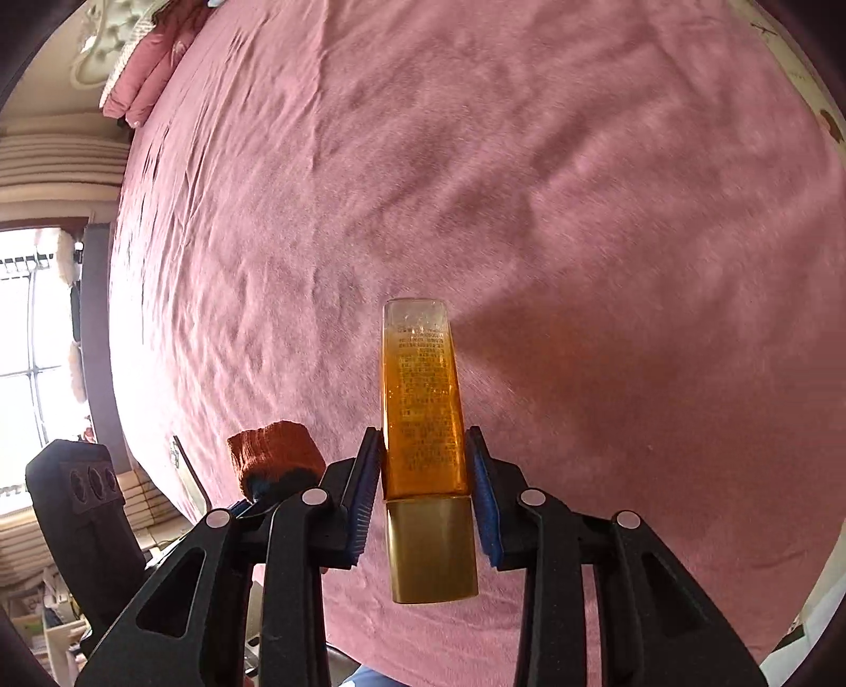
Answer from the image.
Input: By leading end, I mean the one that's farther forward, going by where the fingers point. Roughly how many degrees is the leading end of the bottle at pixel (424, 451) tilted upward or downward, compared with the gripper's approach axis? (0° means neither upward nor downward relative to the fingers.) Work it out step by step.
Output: Ends: upper (415, 297); lower (434, 602)
Axis, lower to upper (right, down, forward): [-0.06, -0.82, 0.57]
Fingers: [-0.01, -0.22, 0.98]
Result: Up by 43°
